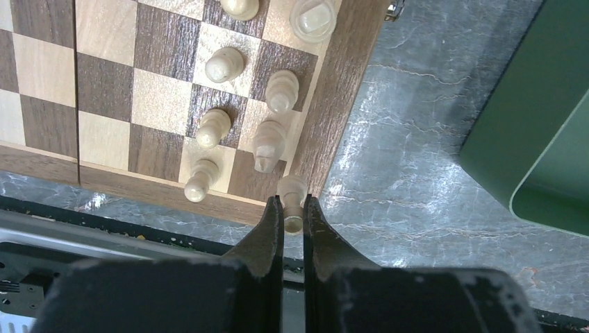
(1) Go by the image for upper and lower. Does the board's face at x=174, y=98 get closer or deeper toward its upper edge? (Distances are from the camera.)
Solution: closer
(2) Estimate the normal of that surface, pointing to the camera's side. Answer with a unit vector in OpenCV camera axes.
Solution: (0.02, 0.42, -0.91)
